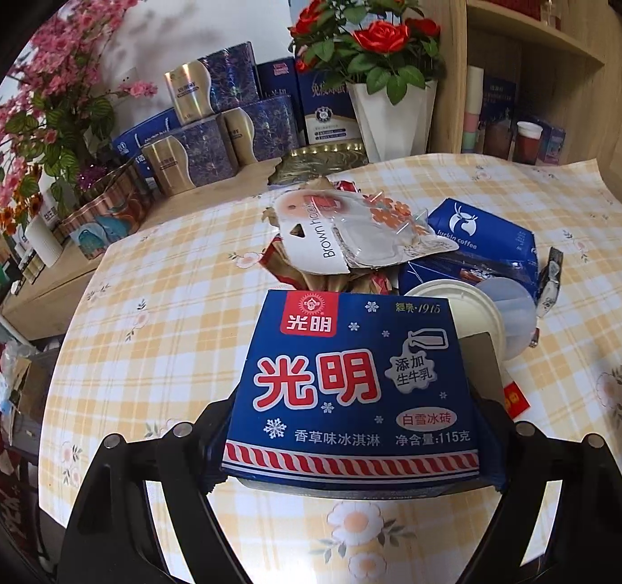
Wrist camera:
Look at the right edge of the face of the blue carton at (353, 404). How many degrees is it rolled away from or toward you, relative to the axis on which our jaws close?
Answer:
3° away from me.
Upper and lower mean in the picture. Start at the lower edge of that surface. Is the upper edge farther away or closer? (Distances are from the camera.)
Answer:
Farther away.
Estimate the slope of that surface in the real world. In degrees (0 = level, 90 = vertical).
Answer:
10°.
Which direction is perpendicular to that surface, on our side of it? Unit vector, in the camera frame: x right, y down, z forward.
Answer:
x=-0.05, y=-0.73, z=-0.68
